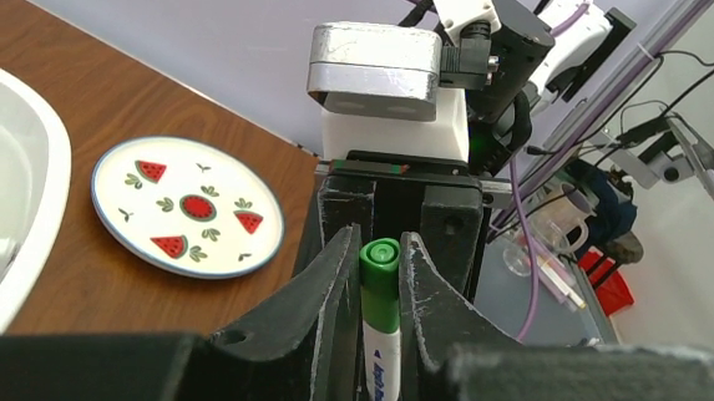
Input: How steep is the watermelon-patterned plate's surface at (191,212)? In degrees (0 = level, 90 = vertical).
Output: 1 degree.
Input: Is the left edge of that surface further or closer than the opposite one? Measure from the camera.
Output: Closer.
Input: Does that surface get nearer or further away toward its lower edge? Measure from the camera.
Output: Nearer.
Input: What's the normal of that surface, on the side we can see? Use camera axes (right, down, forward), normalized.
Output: [0.51, -0.69, -0.52]
